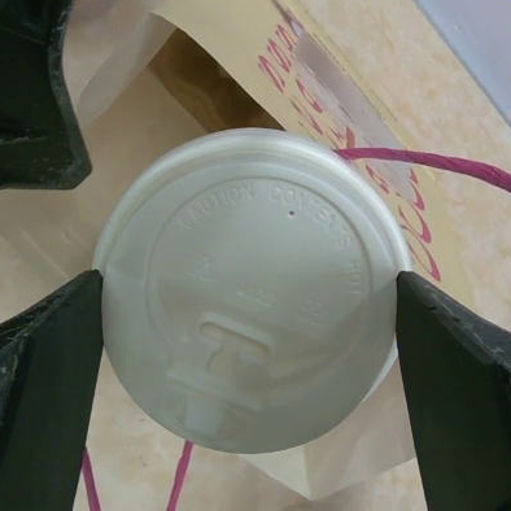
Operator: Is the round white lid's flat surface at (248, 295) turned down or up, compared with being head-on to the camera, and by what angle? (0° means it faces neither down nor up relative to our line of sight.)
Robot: Down by 14°.
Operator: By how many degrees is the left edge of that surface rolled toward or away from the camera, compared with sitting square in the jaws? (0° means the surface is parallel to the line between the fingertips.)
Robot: Away by 1°.
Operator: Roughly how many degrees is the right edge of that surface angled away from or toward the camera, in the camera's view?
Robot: Toward by 3°.
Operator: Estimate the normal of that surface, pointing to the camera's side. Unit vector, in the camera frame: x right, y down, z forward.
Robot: [-0.04, 0.18, -0.98]
